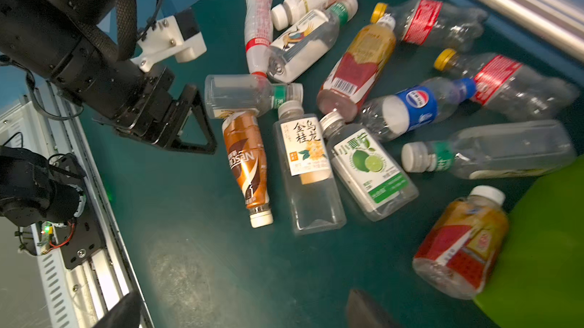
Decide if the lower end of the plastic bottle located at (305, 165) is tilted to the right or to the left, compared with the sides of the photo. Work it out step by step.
Ends: lower (322, 231); upper (289, 100)
Result: right
